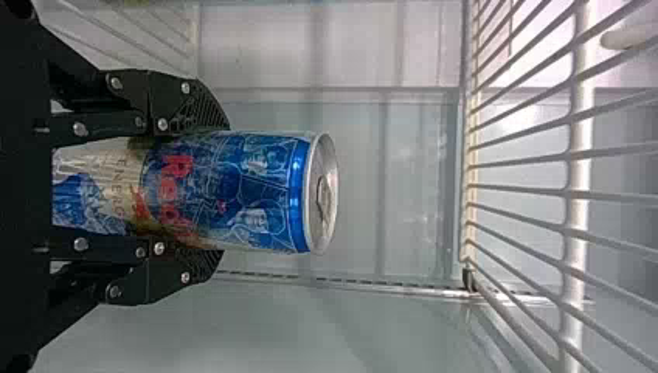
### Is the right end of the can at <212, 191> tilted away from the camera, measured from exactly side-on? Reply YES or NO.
NO

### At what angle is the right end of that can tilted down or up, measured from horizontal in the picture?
2 degrees down

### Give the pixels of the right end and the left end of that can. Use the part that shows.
<337, 195> and <51, 186>

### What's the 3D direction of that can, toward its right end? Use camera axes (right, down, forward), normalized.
x=0.98, y=0.03, z=-0.21

